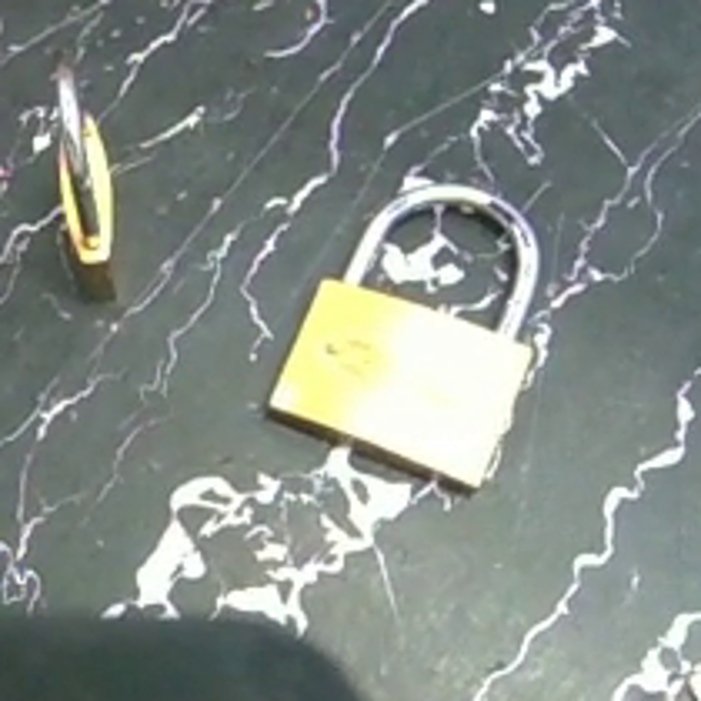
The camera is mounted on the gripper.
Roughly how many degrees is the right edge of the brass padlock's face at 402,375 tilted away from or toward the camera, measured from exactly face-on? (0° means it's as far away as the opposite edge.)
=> 6 deg away.
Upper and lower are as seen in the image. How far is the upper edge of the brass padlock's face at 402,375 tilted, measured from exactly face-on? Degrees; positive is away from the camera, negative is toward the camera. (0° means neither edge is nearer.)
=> 14
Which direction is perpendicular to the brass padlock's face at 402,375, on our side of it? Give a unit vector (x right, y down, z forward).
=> x=0.07, y=-0.26, z=-0.96
